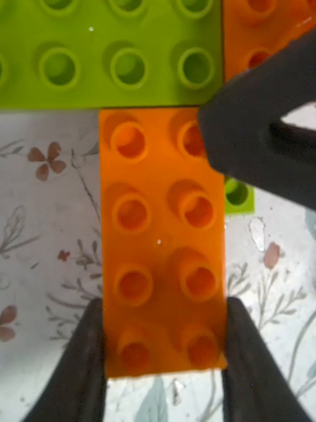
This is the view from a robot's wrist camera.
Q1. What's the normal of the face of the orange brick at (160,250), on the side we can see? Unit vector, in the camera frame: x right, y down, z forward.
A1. (0.09, 0.21, -0.97)

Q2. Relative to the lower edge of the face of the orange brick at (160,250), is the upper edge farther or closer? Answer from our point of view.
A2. closer

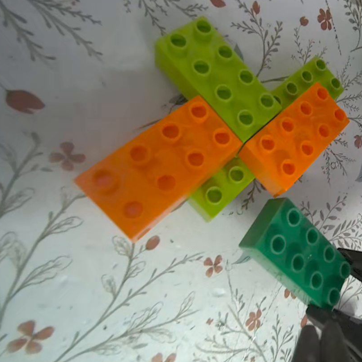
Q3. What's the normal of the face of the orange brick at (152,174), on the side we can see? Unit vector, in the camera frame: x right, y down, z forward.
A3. (0.10, -0.21, -0.97)

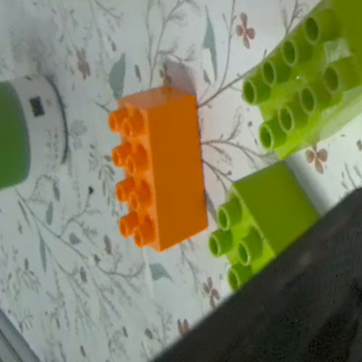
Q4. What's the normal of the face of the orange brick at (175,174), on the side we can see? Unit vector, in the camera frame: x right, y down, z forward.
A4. (0.40, 0.25, -0.88)

